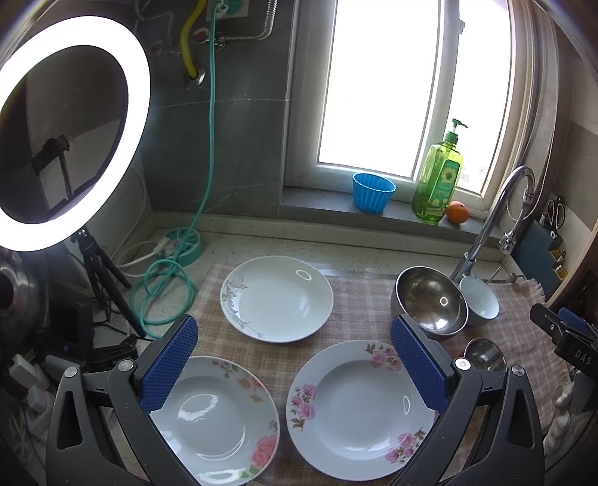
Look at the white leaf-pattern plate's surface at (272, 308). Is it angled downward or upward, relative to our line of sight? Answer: Upward
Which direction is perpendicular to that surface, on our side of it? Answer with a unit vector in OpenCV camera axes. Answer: x=0.13, y=-0.80, z=-0.59
